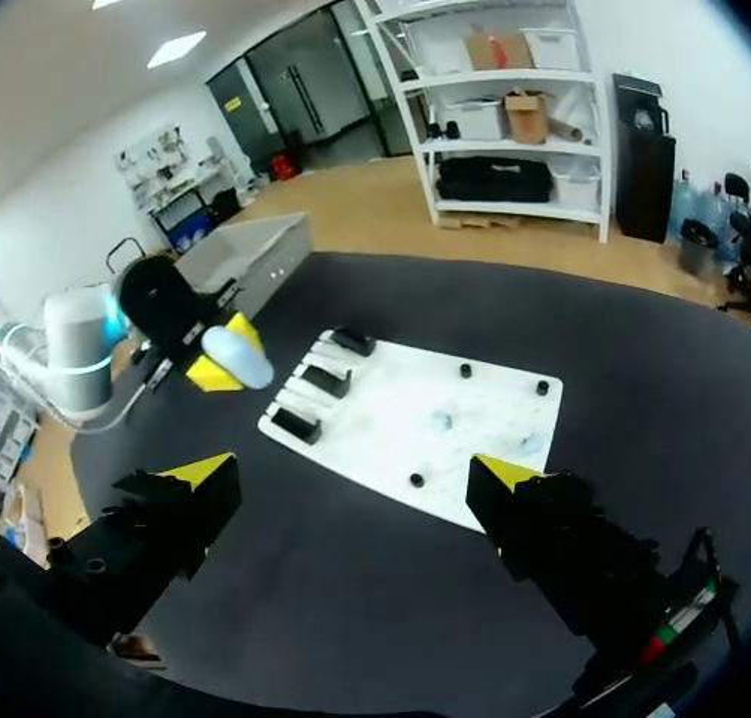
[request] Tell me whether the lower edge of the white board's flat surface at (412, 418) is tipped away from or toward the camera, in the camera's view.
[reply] Toward the camera.
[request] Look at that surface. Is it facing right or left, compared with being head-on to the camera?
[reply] Left.
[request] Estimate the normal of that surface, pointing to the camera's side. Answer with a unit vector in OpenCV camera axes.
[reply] x=-0.28, y=-0.62, z=-0.74
